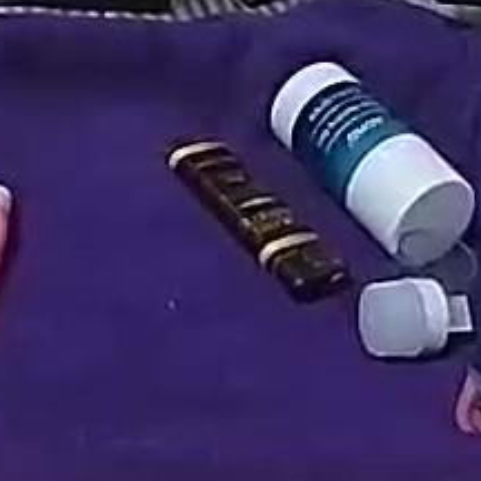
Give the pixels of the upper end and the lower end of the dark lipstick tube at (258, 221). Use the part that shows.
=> (179, 140) and (336, 303)
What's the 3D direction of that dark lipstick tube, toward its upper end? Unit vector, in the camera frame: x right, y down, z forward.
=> (-0.55, -0.59, 0.59)
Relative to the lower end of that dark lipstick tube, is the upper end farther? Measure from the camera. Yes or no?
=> Yes
